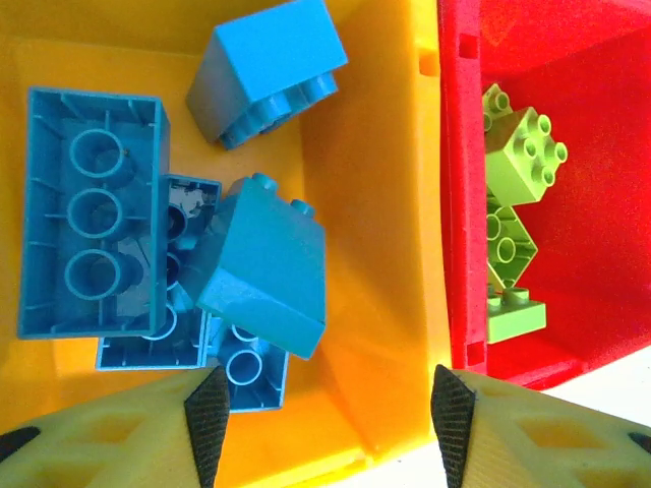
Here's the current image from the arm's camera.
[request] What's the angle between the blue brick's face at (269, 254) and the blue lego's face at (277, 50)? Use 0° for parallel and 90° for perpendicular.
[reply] 49 degrees.
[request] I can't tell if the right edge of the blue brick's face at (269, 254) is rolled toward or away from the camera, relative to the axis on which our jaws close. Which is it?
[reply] Away.
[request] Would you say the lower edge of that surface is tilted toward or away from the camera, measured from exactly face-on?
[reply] Toward.
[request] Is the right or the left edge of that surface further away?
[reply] Right.
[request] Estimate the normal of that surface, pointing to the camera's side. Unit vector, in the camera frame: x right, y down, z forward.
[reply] (0.60, -0.62, -0.51)
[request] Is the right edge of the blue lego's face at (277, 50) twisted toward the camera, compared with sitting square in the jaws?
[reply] No.
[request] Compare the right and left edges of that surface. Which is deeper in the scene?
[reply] Right.
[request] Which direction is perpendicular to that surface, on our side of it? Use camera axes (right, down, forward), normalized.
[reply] (0.39, 0.07, -0.92)
